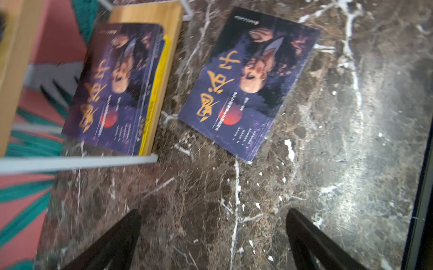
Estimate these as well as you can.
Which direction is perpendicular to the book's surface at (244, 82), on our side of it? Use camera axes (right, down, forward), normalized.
x=-0.32, y=-0.08, z=-0.94

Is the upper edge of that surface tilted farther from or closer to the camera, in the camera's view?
Farther.

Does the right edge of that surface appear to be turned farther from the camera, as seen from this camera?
No.

